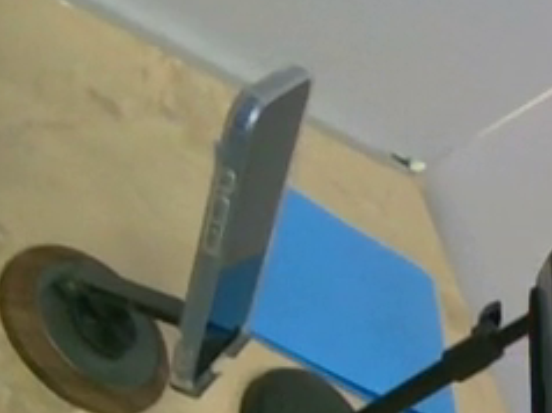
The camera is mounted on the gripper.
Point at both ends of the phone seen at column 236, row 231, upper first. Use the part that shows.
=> column 280, row 60 and column 195, row 396
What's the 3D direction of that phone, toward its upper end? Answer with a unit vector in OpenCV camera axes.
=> x=0.26, y=-0.88, z=-0.40
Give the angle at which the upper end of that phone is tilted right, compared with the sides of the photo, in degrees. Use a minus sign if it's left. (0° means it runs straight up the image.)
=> 14
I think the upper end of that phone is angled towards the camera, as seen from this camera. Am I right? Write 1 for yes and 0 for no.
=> 1
